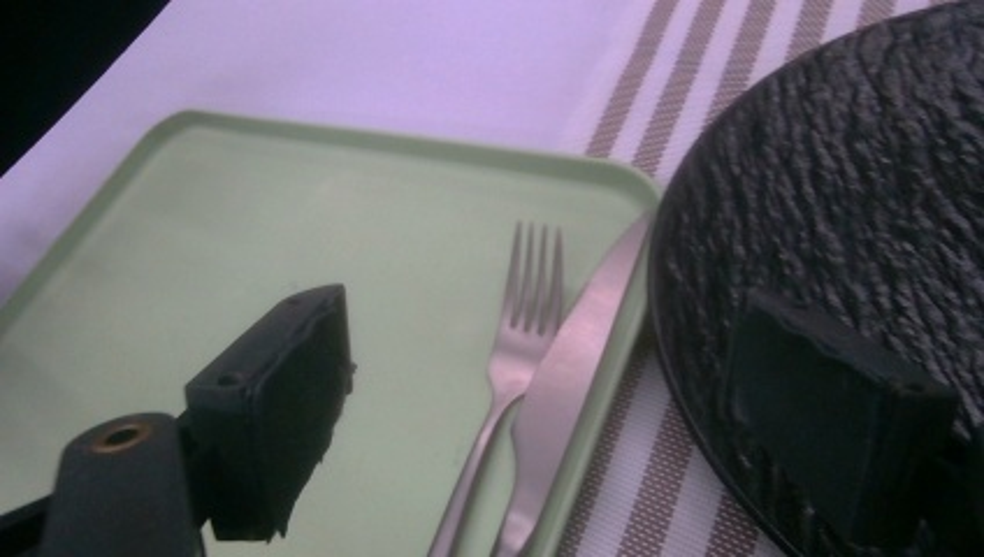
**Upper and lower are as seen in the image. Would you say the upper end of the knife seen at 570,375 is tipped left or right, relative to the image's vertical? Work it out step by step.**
Ends: upper 637,207; lower 496,555
Result: Right

